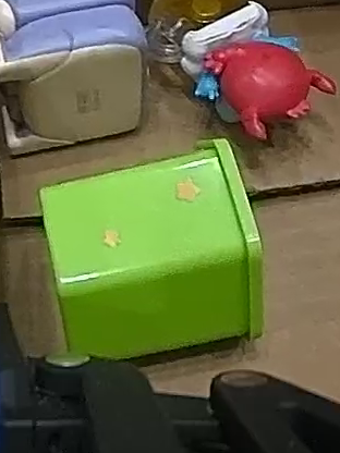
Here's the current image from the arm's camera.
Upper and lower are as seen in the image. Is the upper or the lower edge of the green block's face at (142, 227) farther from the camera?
upper
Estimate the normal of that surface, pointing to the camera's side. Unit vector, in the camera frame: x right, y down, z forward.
[0.02, -0.40, -0.92]
